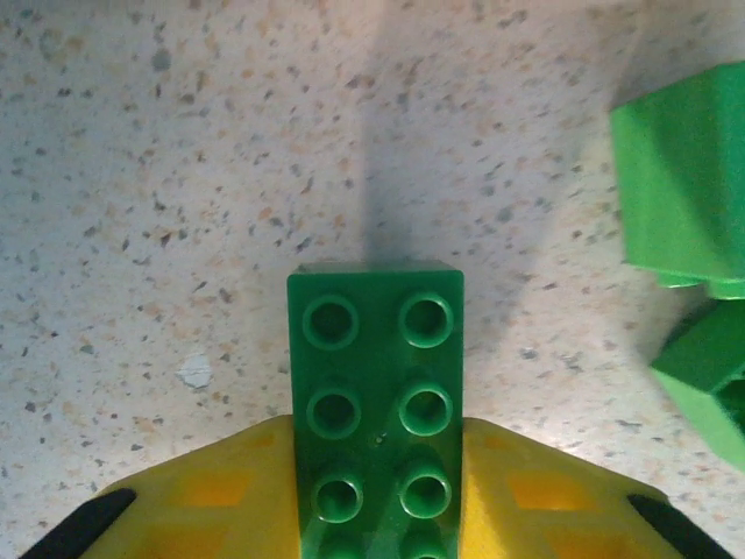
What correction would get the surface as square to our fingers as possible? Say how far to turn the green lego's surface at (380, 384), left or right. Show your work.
Normal (right, down, forward): (0.02, 0.09, -1.00)
Fingers: (0.02, -0.46, 0.89)
Result: turn it 2° left
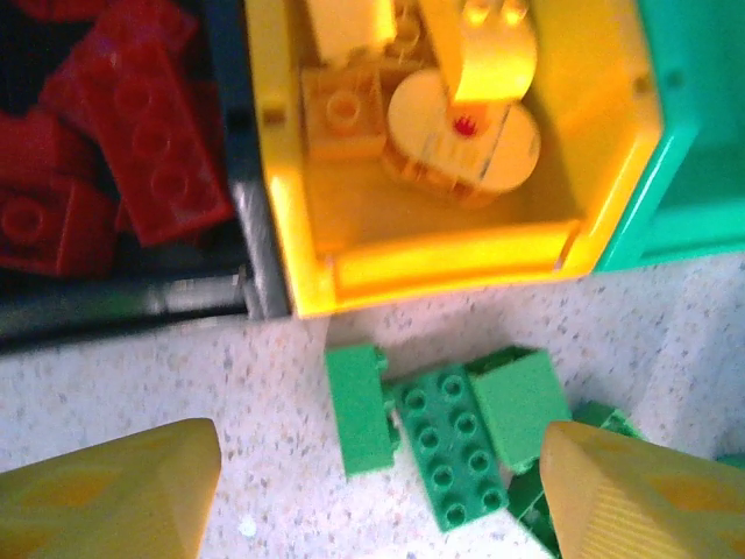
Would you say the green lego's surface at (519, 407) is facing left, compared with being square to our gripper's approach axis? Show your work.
Normal (right, down, forward): (0.11, -0.09, -0.99)
Fingers: (0.02, -0.46, 0.89)
Result: no
